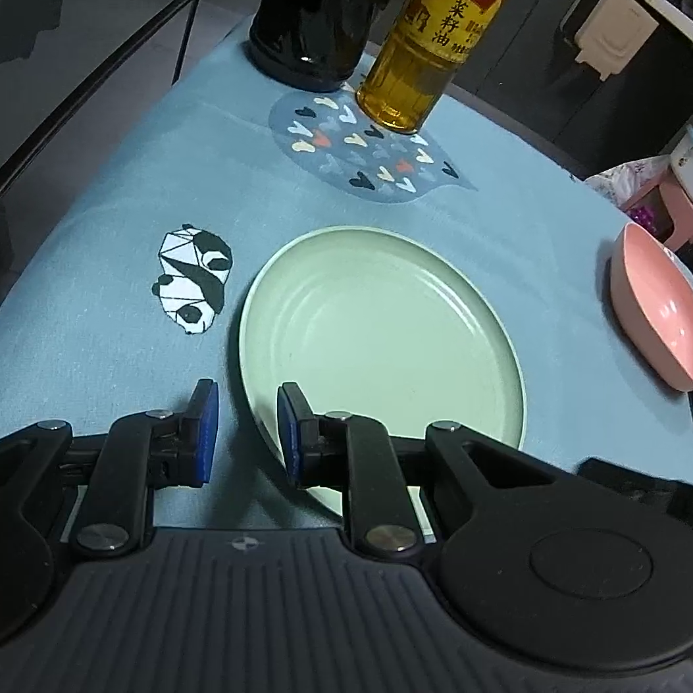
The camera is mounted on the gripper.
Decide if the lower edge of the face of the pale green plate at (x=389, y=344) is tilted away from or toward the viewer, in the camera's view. Toward.
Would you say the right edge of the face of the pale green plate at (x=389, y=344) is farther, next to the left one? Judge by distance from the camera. Yes.
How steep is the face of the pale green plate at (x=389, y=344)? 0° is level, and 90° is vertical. 4 degrees.
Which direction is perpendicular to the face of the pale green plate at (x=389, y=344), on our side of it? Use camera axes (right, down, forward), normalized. (0.39, -0.49, -0.78)
